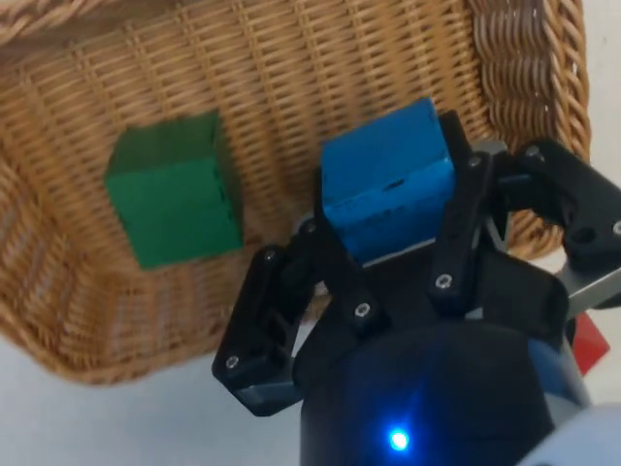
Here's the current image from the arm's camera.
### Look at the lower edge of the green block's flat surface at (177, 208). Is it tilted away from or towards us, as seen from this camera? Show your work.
Normal (right, down, forward): x=0.08, y=0.52, z=-0.85
Result: Away

